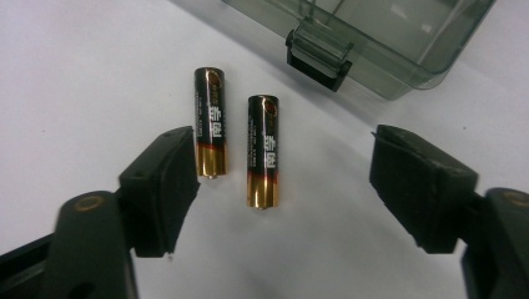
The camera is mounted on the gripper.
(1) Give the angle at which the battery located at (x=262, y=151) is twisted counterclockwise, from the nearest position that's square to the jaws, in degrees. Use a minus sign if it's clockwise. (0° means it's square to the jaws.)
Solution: -1
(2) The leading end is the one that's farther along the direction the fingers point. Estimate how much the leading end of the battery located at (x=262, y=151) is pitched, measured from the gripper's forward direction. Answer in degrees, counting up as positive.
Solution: 71
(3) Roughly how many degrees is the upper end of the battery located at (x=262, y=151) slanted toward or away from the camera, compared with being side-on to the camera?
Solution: 1 deg away
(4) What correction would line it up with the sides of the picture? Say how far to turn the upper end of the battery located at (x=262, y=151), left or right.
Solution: turn it 1 deg left
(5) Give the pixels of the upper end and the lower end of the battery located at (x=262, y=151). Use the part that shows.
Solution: (x=264, y=95) and (x=261, y=208)
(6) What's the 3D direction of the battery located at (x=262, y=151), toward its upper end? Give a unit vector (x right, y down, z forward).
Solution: [0.02, -1.00, 0.03]
